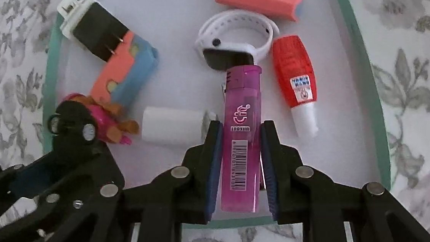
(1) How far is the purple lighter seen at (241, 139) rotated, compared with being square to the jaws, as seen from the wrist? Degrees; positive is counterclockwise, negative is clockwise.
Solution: -2
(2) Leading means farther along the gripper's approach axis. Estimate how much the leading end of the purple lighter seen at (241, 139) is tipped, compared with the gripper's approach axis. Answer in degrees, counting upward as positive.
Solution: 56
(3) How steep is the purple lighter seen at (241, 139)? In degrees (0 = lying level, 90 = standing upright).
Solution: 1 deg
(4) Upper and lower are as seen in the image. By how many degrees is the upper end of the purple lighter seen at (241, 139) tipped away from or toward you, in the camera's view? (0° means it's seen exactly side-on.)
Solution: away from me by 2 deg
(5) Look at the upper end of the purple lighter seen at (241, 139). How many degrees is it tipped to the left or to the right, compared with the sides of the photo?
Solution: to the right by 2 deg
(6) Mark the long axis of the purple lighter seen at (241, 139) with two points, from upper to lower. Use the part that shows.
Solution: (243, 65) and (239, 212)
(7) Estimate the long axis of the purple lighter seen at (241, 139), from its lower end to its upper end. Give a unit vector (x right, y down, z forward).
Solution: x=0.05, y=-0.99, z=0.10
